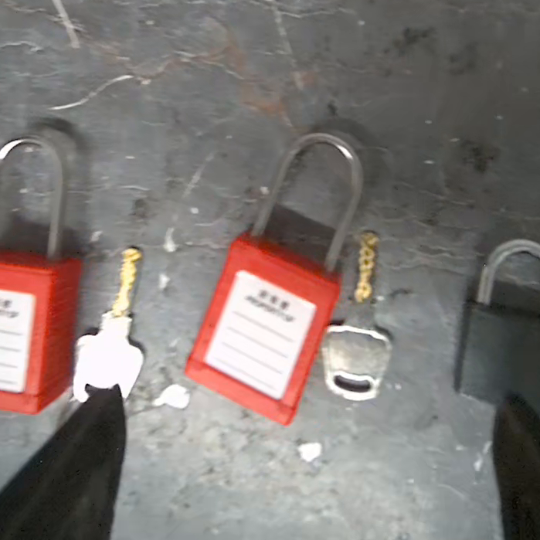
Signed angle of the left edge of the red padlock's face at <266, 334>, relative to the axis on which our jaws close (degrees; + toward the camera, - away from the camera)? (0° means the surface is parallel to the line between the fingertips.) -6
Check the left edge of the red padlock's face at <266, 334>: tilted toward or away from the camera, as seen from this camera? Away from the camera.
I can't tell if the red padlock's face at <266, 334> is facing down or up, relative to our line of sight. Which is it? Down.
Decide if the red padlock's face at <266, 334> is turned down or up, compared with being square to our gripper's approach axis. Up.
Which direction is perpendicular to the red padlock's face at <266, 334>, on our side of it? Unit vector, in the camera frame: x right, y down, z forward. x=-0.16, y=0.18, z=-0.97
